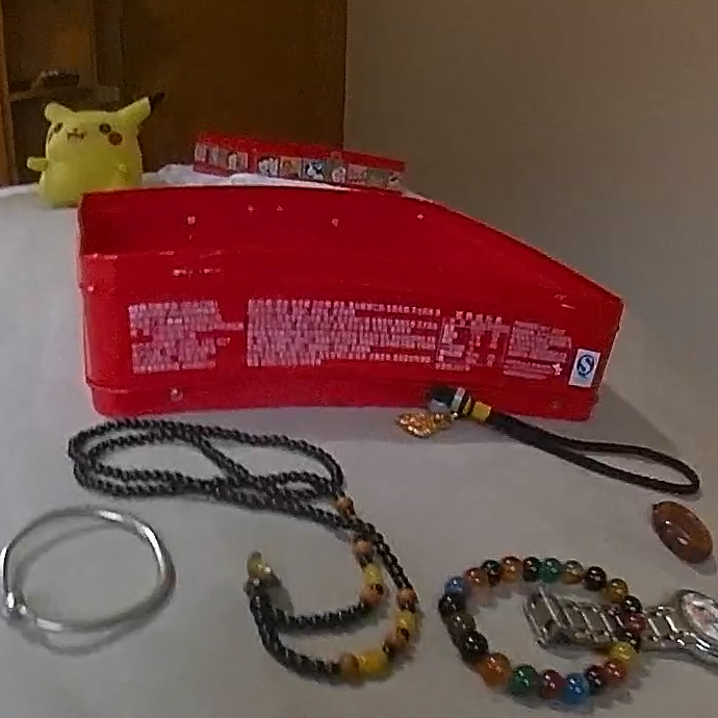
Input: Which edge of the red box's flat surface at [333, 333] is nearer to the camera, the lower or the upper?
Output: the upper edge
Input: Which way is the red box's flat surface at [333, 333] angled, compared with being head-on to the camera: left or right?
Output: right
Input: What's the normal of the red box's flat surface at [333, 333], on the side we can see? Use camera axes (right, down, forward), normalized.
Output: [0.35, 0.35, -0.87]
